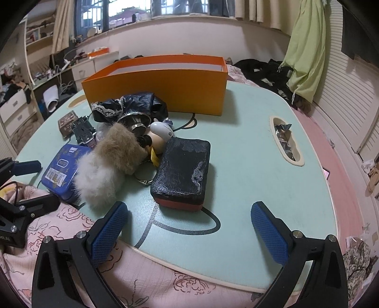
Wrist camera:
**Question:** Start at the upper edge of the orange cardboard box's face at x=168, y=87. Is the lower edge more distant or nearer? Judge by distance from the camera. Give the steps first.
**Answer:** Normal (right, down, forward): (-0.16, 0.74, -0.66)
Result: More distant

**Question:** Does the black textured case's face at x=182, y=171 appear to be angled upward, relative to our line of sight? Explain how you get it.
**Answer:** Normal (right, down, forward): (-0.01, -0.66, -0.76)
Result: Yes

